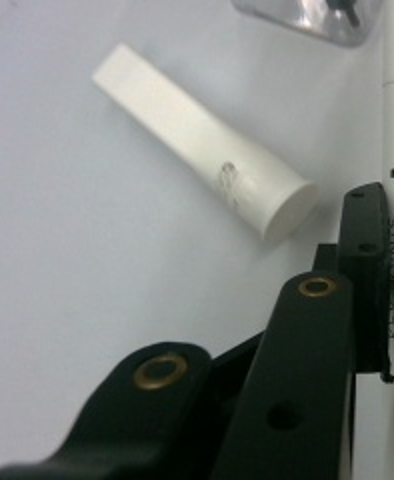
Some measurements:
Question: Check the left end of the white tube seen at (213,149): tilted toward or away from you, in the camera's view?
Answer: away

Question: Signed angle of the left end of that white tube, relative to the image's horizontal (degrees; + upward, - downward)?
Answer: 40

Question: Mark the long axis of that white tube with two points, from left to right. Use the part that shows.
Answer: (106,60) and (301,222)

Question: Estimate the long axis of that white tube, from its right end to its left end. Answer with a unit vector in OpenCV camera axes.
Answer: [-0.64, -0.62, 0.46]

